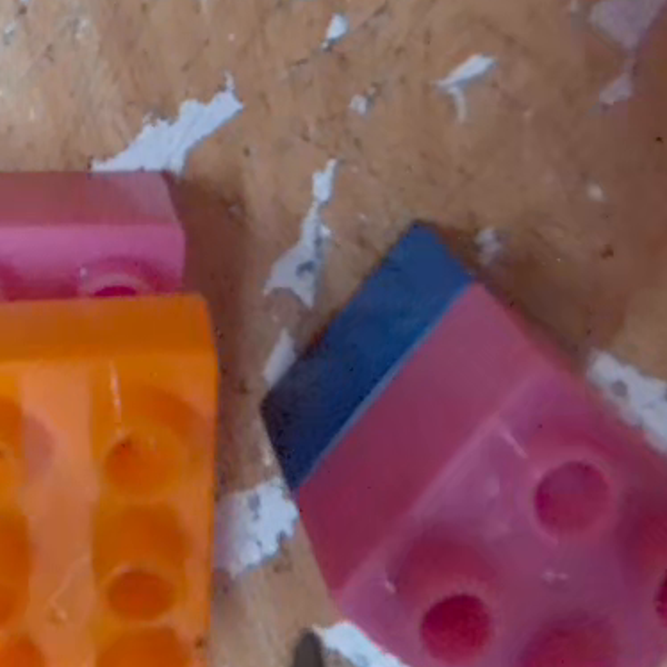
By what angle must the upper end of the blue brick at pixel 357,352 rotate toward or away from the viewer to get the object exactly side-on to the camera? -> turn it away from the viewer by 8°
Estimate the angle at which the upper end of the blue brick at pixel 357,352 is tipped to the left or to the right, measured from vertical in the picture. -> right by 40°
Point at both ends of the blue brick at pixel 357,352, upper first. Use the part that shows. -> 448,242 and 266,462
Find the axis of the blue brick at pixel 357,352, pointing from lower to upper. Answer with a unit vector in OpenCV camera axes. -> x=0.66, y=-0.74, z=-0.14
